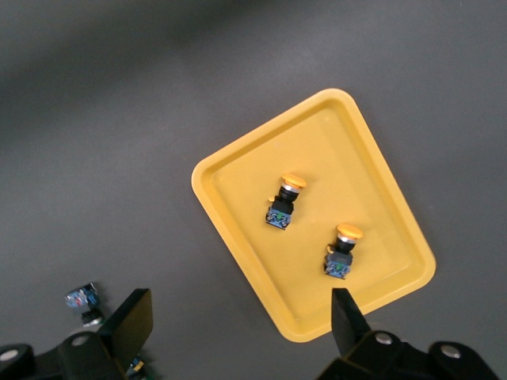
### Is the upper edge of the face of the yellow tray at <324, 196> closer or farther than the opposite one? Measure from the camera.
Closer

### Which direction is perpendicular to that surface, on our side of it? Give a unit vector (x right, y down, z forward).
x=-0.06, y=0.17, z=-0.98

